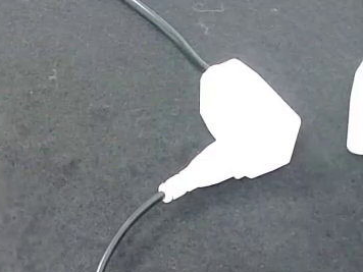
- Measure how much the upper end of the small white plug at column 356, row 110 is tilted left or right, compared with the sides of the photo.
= 3° right
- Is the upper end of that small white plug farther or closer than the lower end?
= farther
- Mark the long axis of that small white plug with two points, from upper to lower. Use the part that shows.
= column 358, row 64 and column 353, row 154
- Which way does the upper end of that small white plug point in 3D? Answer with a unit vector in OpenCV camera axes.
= (0.15, -0.80, 0.58)
